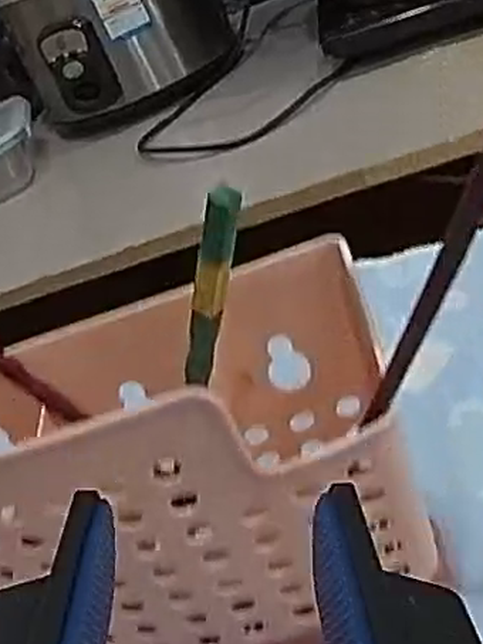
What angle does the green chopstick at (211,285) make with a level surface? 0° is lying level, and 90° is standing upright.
60 deg.
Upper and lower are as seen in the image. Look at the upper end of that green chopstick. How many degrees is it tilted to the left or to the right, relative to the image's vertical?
9 deg to the right.
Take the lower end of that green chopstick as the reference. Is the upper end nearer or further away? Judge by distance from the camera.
Nearer.
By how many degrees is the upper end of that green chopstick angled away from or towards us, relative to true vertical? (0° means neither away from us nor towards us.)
19 deg towards us.
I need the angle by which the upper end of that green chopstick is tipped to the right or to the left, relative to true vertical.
25 deg to the right.
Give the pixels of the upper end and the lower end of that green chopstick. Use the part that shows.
(226,185) and (196,385)
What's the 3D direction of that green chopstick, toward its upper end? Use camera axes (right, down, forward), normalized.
[0.13, -0.70, -0.70]
